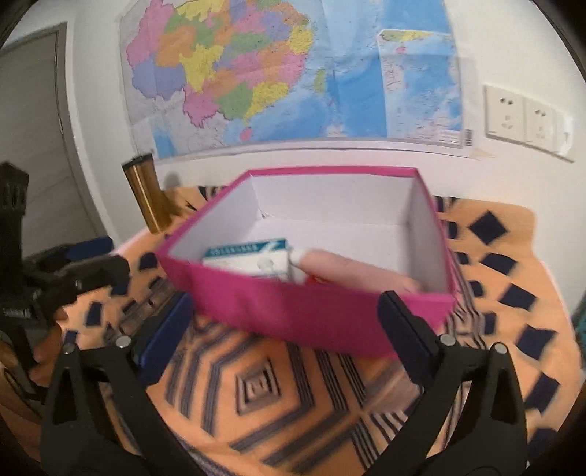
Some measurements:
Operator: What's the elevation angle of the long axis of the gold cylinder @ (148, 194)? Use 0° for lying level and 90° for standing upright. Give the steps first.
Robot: Ends: upper (135, 157); lower (163, 231)
Axis, lower to upper (right, down, forward): [-0.11, -0.80, -0.59]
Up: [-0.14, -0.82, -0.56]
Result: 87 degrees
